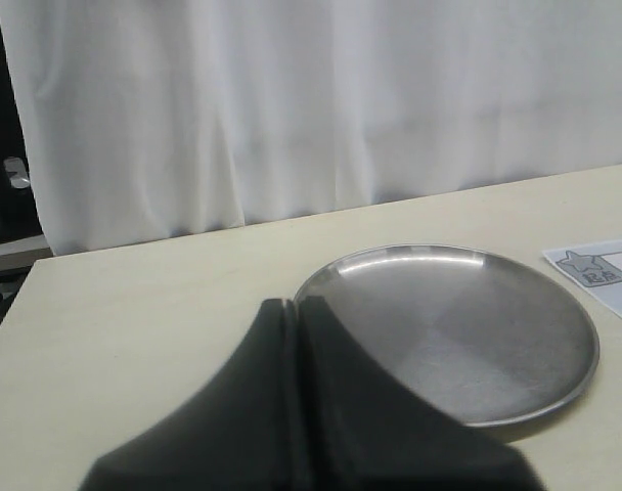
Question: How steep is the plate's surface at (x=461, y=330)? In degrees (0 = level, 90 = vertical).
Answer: 2°

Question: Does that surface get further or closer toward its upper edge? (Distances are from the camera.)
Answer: further

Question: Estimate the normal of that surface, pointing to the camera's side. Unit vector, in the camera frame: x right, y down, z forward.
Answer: (-0.06, -0.88, -0.46)

